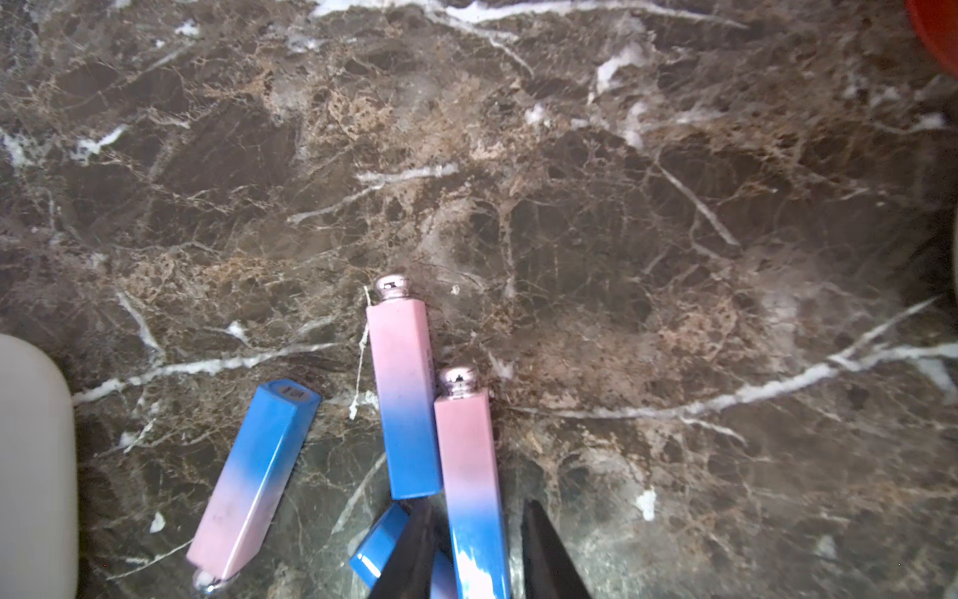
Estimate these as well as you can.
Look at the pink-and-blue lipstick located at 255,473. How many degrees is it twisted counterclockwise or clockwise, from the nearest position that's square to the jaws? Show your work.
Ends: upper 291,380; lower 207,593
Axis, lower to upper (right, down, forward): (0.38, -0.93, 0.04)
Fingers: (0.00, -0.44, 0.90)
Result: 24 deg CW
